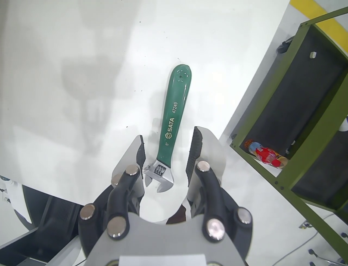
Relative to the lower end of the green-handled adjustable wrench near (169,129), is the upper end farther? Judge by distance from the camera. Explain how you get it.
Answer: Ends: upper (182,64); lower (156,192)
Axis, lower to upper (right, down, forward): [0.21, -0.92, -0.34]
Result: no
